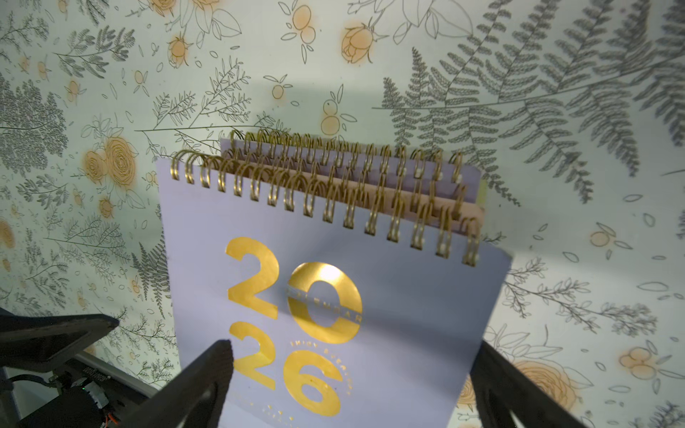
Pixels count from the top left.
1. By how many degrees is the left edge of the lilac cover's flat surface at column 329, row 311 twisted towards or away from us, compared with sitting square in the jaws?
19 deg away from us.
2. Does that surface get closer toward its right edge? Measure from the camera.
Yes.
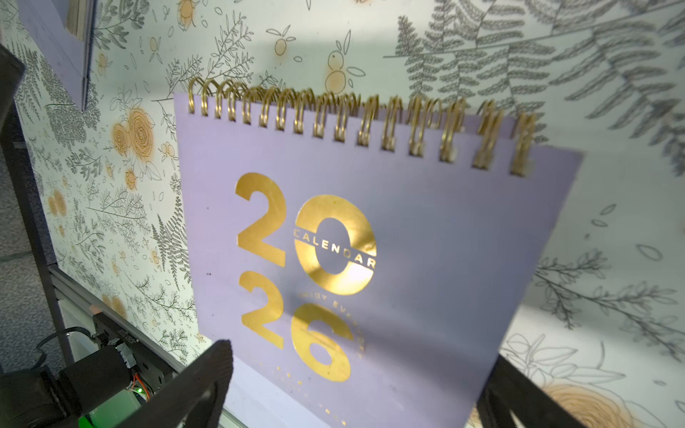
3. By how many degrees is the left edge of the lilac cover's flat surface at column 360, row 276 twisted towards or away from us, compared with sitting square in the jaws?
27 deg away from us.
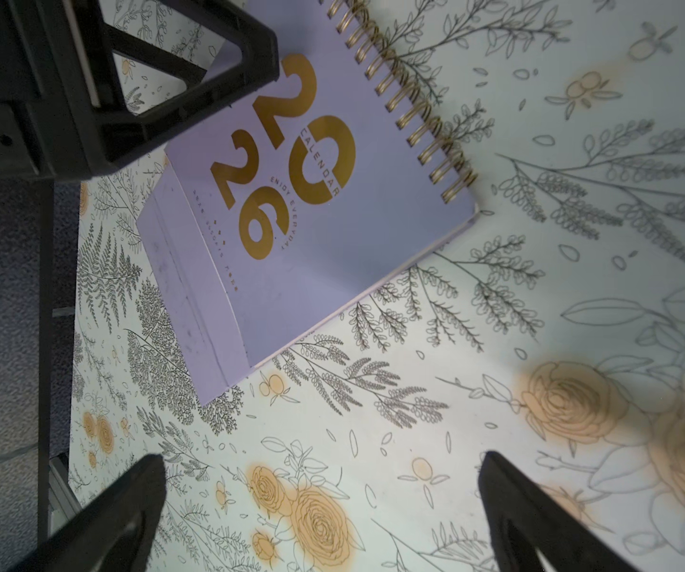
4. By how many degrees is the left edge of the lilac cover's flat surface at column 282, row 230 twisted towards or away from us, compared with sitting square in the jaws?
34 deg away from us.
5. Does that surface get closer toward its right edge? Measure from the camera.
Yes.
